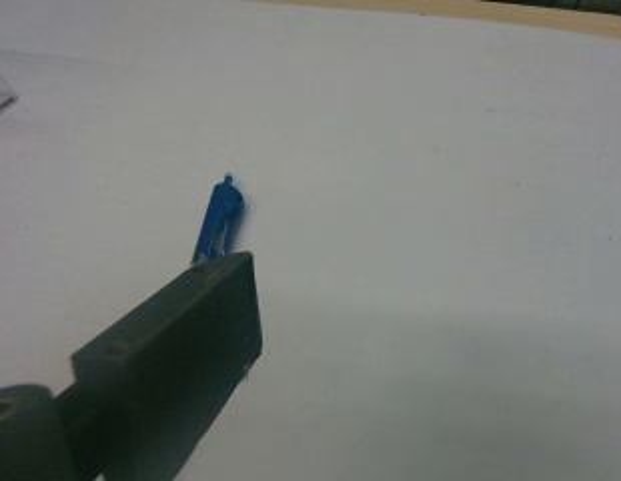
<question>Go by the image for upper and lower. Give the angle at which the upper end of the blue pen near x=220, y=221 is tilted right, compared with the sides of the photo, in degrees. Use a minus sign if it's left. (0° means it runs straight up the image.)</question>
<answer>17</answer>
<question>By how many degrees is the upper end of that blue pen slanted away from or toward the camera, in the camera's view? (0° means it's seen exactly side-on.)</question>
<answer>away by 35°</answer>
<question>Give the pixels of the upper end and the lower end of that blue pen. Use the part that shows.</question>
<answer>x=234, y=177 and x=206, y=267</answer>
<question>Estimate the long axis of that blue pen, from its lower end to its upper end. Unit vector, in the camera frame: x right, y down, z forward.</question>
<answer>x=0.12, y=-0.82, z=0.57</answer>
